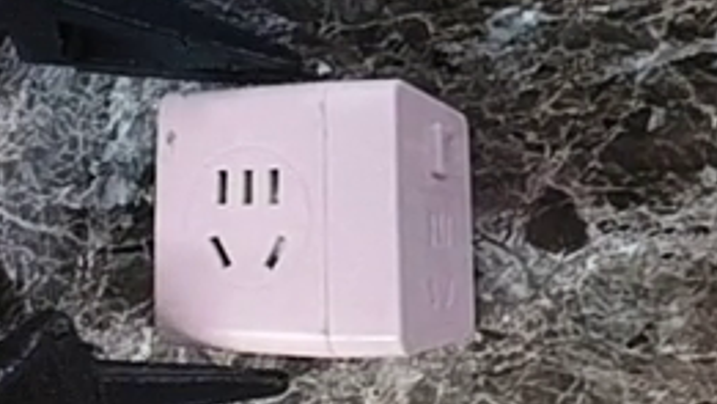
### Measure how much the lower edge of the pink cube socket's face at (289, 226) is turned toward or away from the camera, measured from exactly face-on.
3° toward the camera

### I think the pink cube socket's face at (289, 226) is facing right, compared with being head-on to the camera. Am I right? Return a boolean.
False

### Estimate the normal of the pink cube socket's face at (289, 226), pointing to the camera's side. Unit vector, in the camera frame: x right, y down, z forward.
[-0.38, -0.06, -0.92]

